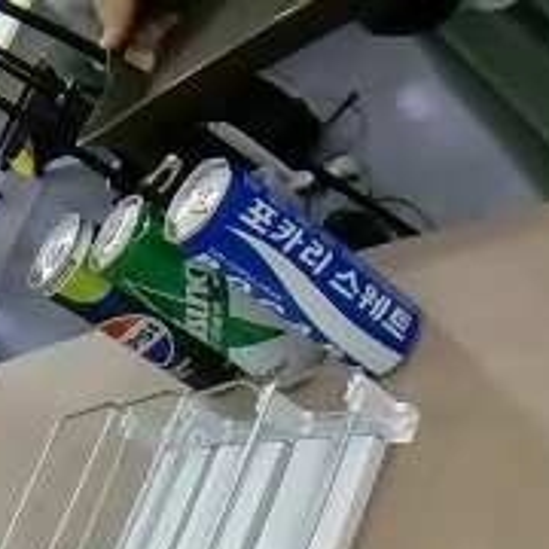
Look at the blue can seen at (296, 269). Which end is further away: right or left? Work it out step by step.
Ends: right (410, 352); left (178, 191)
Axis, left to right (right, down, forward): (0.74, 0.49, 0.46)
Result: the right end
